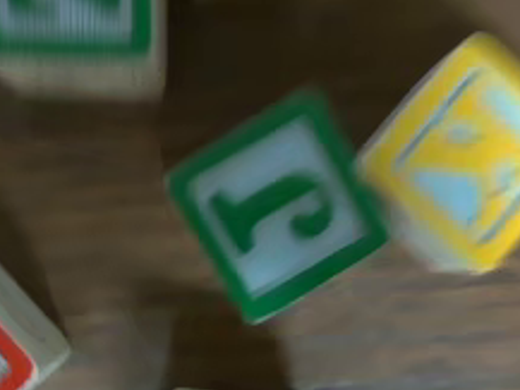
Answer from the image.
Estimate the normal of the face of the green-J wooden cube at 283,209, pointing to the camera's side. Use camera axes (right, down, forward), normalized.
x=0.04, y=-0.09, z=-0.99
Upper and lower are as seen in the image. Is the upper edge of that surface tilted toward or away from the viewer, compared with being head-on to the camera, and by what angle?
Away by 4°.
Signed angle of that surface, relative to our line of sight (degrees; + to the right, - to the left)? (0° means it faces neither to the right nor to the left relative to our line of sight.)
4
